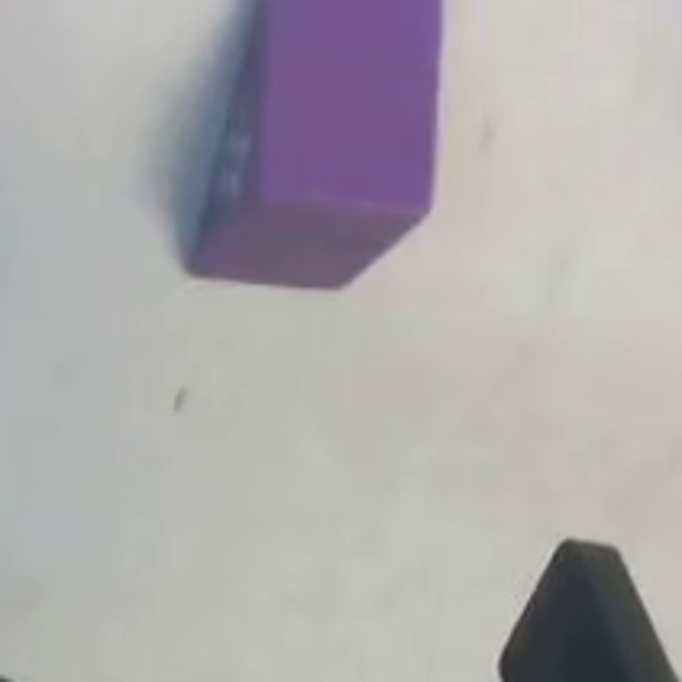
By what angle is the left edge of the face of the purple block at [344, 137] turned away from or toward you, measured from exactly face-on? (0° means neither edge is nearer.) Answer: 13° toward
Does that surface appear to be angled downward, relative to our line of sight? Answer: no
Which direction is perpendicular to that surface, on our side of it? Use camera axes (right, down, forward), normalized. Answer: (0.21, -0.29, -0.93)
